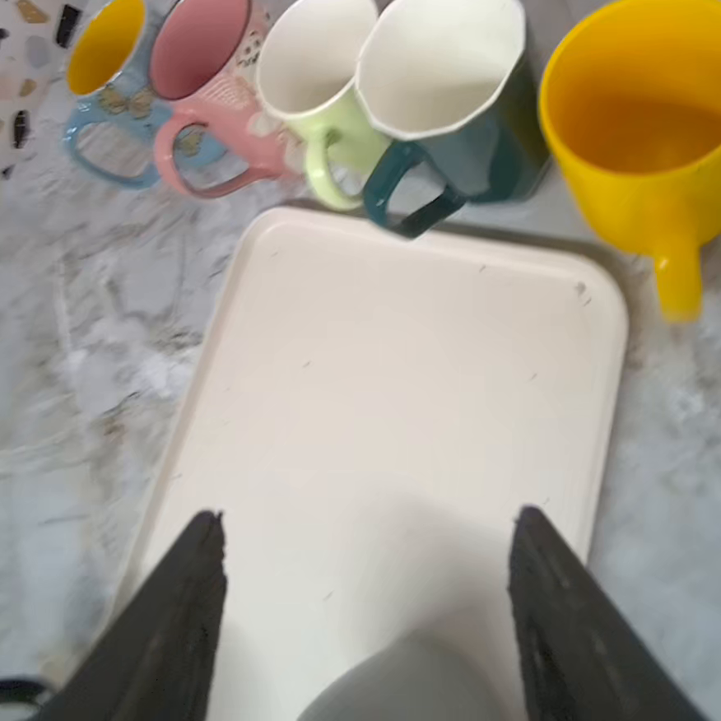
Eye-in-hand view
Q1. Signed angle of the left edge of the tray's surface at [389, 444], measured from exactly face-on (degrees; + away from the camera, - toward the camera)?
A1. 26

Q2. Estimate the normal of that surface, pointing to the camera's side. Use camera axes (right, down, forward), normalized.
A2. (-0.49, -0.17, -0.86)

